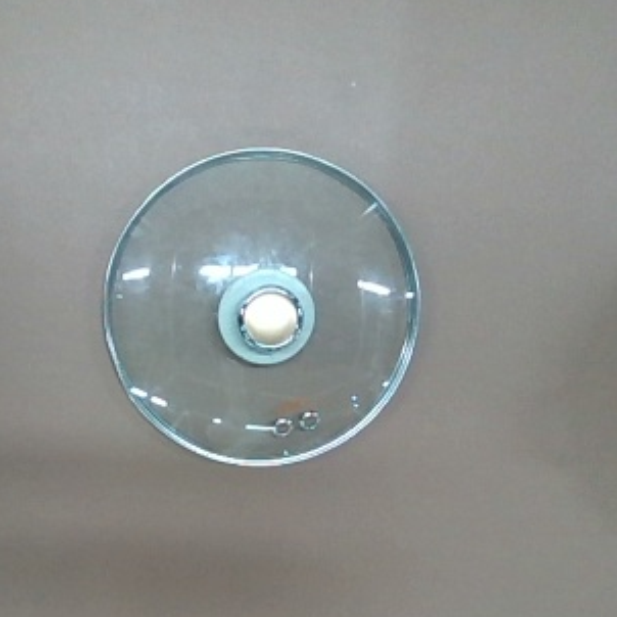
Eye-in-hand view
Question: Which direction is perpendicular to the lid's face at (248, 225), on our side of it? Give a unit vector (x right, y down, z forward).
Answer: [0.16, 0.05, -0.99]

